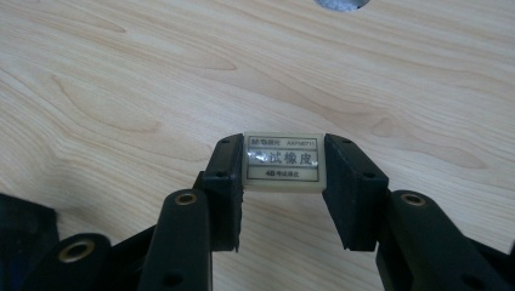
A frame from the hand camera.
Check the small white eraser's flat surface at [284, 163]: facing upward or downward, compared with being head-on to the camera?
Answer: Up.
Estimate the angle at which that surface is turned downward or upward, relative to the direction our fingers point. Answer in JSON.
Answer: {"direction": "up", "degrees": 39}
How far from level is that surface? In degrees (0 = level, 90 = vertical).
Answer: 3 degrees.
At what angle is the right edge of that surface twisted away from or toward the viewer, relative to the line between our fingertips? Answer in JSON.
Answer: {"direction": "toward", "degrees": 2}
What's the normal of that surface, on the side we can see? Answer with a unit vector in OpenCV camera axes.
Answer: [-0.02, -0.36, -0.93]
